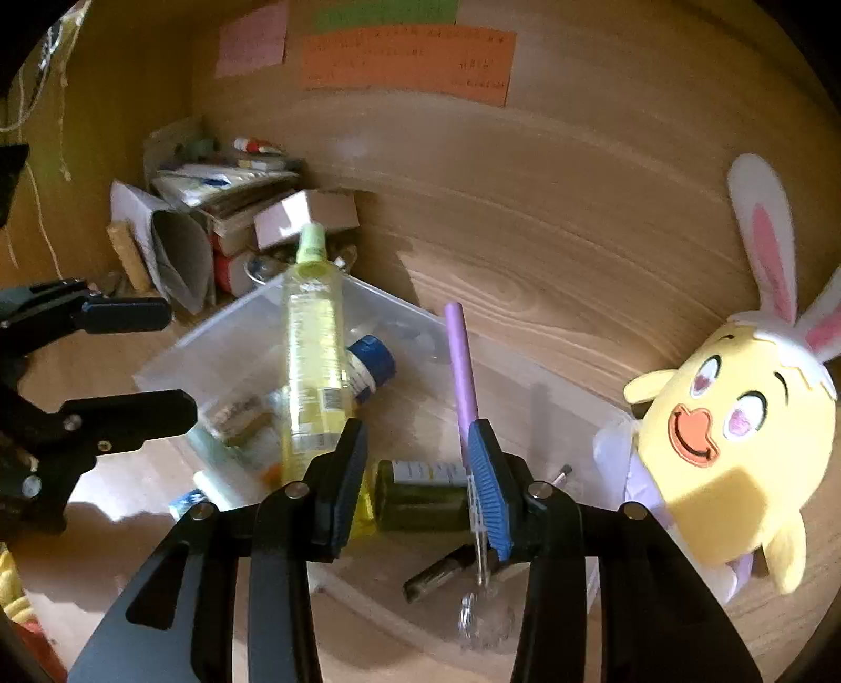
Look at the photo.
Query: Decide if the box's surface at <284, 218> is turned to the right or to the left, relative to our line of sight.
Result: To the left.
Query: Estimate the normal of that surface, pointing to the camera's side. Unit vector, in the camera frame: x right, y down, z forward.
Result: [-0.39, 0.33, -0.86]
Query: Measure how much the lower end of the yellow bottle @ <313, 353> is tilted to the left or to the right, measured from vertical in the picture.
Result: 0 deg.
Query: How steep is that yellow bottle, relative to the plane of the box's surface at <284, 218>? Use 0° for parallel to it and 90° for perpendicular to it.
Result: 39 deg.
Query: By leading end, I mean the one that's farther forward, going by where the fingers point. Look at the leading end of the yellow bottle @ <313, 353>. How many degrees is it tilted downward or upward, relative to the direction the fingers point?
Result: Upward by 50 deg.
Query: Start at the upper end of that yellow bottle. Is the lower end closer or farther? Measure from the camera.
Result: Closer.
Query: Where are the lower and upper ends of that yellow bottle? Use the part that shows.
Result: <318, 482> and <319, 223>
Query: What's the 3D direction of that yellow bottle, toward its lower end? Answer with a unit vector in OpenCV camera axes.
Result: [0.14, 0.88, -0.45]
